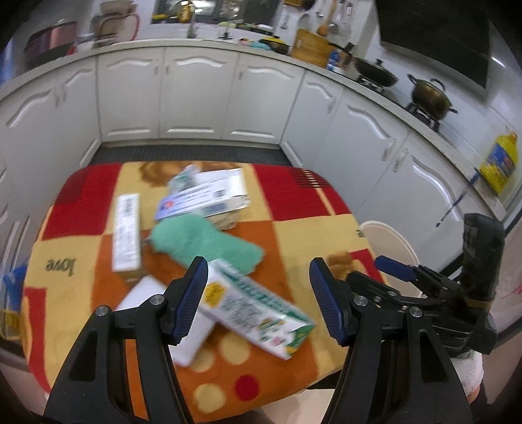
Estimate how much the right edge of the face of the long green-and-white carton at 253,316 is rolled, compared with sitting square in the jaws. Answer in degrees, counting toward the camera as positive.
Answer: 9
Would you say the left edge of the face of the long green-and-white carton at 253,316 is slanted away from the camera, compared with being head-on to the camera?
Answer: yes
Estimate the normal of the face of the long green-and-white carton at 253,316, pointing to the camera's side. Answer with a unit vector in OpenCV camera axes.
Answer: x=-0.13, y=-0.09, z=-0.99
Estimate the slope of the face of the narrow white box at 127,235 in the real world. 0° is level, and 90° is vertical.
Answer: 2 degrees
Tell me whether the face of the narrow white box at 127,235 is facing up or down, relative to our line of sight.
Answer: up
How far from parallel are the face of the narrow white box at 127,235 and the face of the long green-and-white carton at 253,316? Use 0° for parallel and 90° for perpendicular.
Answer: 44 degrees
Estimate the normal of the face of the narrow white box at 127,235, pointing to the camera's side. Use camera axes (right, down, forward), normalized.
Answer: x=0.29, y=-0.65, z=-0.70
